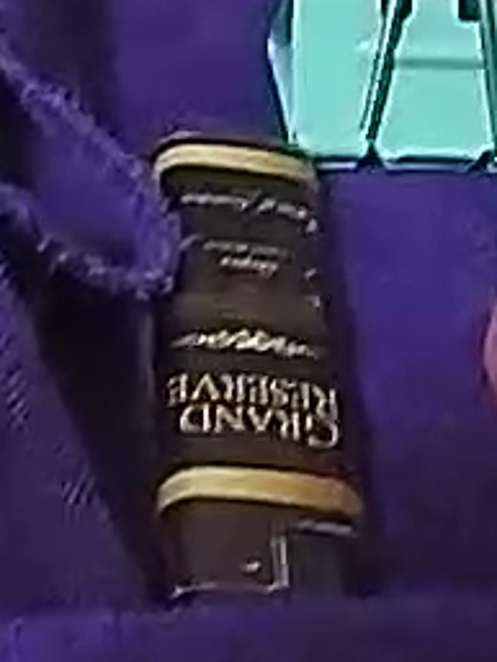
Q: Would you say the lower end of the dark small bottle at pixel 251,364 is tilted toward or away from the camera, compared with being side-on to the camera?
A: Toward.
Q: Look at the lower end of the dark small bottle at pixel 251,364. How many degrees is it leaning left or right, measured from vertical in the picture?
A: 3 deg right.
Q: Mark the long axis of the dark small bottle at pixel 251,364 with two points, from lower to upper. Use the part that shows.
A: 263,599 and 242,130
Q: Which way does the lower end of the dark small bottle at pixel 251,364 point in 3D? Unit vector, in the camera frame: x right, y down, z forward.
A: (0.03, 0.73, -0.69)
